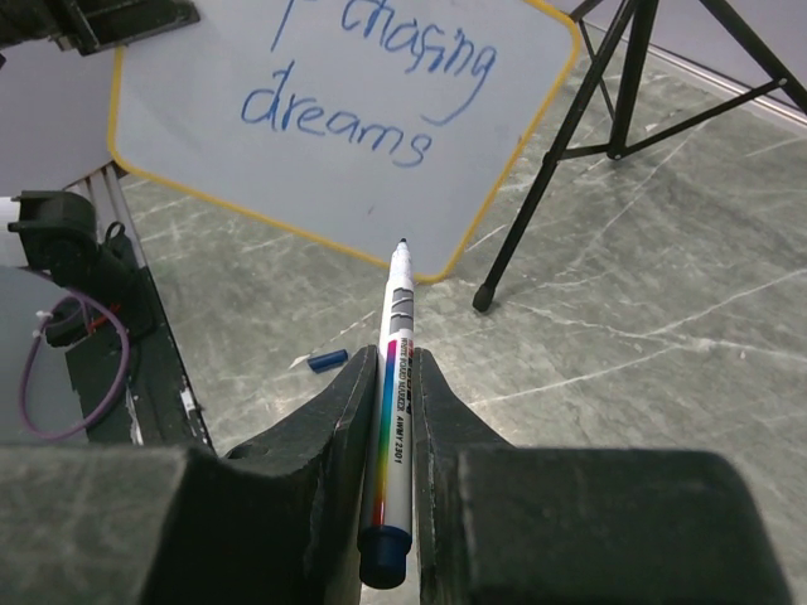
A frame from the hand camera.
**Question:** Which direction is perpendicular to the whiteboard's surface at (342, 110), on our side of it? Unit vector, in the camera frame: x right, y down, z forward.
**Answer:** [0.02, 0.52, -0.85]

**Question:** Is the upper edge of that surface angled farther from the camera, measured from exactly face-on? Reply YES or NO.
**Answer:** NO

